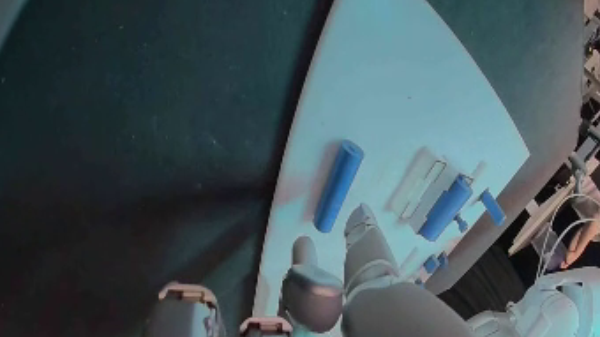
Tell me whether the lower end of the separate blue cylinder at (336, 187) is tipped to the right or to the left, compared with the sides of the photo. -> Left.
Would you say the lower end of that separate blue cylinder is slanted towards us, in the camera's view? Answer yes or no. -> No.
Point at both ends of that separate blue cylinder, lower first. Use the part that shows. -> (319, 230) and (355, 144)
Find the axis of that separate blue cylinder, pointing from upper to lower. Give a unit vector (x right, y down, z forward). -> x=-0.29, y=0.82, z=0.50
